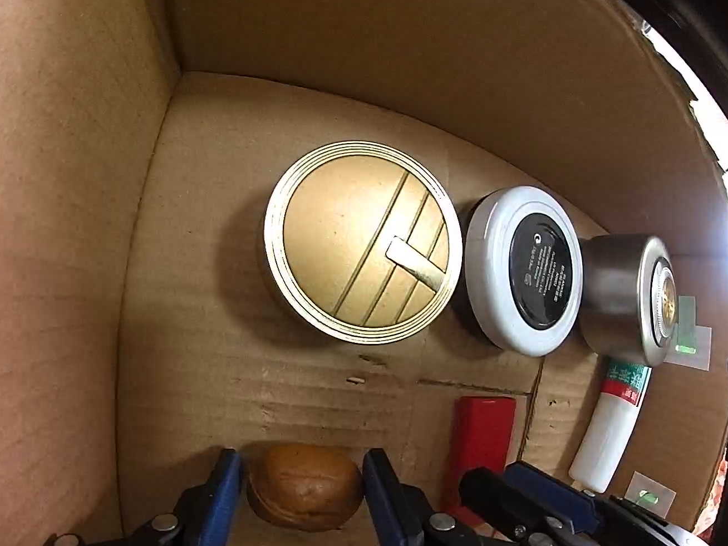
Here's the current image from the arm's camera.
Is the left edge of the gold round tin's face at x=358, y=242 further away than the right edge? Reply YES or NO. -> NO
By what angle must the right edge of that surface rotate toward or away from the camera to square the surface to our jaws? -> Turn it toward the camera by 9 degrees
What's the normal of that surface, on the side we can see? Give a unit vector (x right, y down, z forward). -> [0.34, -0.05, -0.94]
